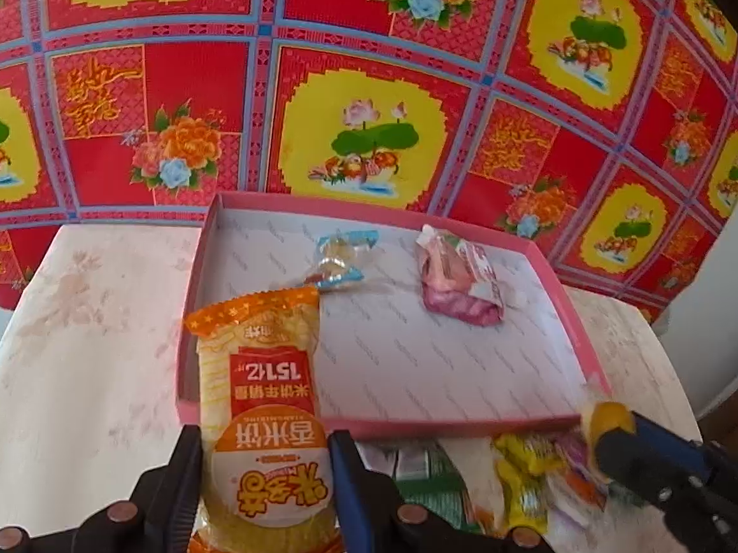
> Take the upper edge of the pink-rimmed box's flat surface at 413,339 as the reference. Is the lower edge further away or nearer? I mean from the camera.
Nearer.
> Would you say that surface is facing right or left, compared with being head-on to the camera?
Right.
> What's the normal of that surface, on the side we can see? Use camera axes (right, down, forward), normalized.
x=0.29, y=-0.71, z=-0.65
